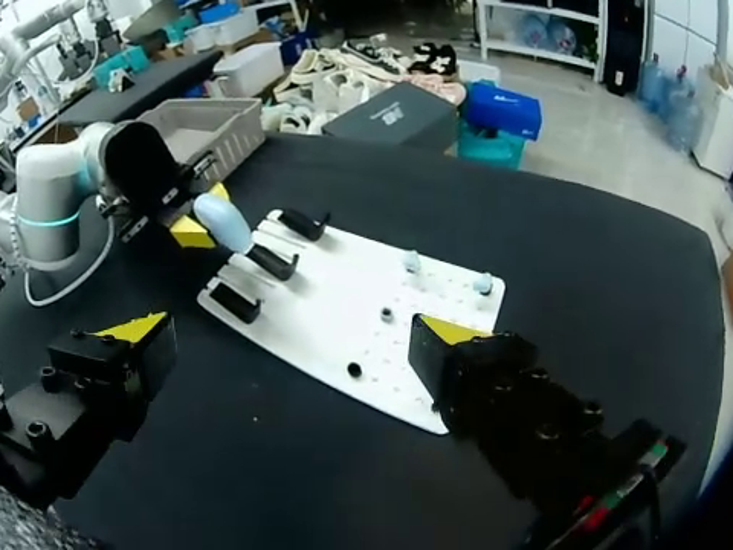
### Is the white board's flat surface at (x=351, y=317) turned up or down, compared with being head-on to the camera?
up

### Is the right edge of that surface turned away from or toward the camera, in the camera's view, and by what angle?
toward the camera by 8°

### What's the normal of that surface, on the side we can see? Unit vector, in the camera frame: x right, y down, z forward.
(-0.10, -0.55, -0.83)

